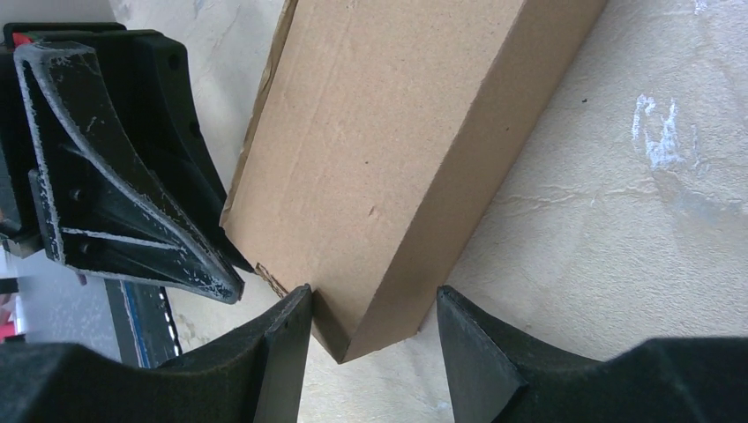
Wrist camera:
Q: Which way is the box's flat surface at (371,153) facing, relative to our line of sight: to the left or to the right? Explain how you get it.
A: Normal (right, down, forward): [-0.63, 0.00, -0.78]
Result: Left
